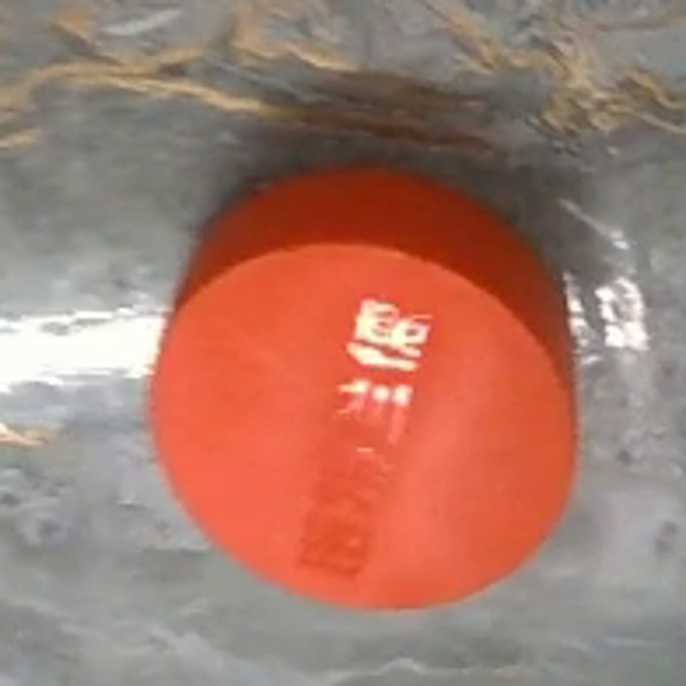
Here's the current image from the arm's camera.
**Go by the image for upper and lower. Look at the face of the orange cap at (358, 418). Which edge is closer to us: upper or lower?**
upper

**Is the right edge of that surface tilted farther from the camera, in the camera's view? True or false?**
false

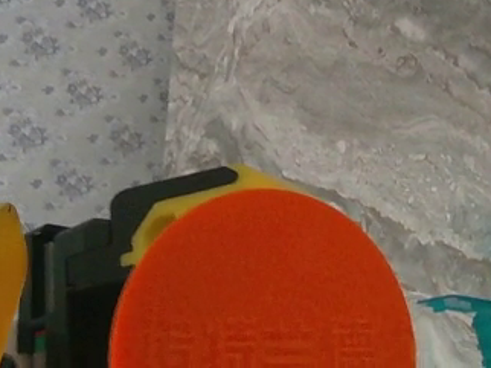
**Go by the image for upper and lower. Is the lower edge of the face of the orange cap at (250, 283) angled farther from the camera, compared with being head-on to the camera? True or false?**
false

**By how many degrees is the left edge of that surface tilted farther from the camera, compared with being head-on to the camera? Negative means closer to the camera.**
-4

